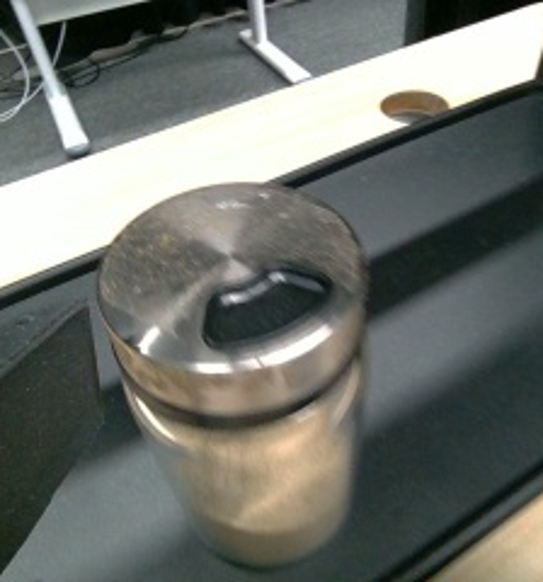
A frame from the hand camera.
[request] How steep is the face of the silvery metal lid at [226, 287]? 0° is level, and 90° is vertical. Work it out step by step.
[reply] Normal (right, down, forward): x=-0.07, y=-0.66, z=-0.75
Up: x=-0.13, y=-0.71, z=-0.70
Result: 5 degrees.
